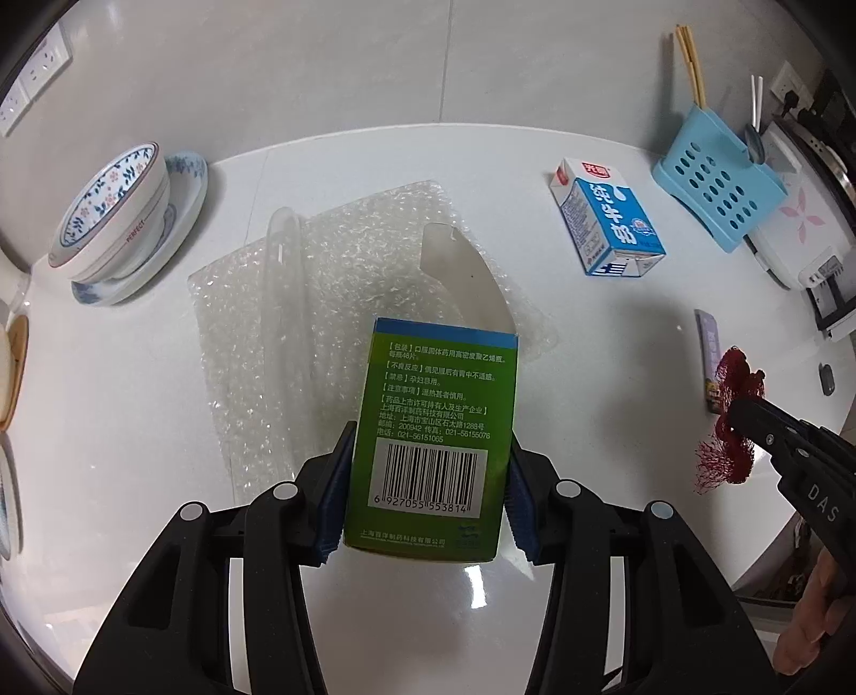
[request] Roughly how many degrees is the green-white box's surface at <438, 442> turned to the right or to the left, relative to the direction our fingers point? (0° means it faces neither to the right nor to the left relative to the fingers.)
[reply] To the right by 2 degrees.
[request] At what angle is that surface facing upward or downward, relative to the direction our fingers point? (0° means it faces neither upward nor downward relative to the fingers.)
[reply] Upward by 34 degrees.
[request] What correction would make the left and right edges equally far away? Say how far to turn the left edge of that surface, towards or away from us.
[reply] Turn it away from us by 5 degrees.
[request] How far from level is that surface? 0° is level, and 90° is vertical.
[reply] 2 degrees.
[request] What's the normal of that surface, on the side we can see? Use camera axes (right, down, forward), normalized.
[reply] x=0.06, y=-0.33, z=-0.94
